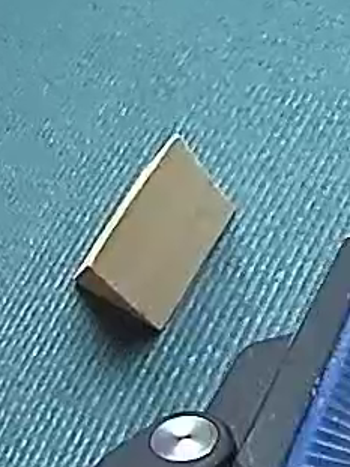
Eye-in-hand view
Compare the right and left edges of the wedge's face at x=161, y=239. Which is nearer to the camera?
The left edge.

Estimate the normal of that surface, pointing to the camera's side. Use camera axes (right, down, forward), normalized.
x=0.69, y=0.35, z=-0.63

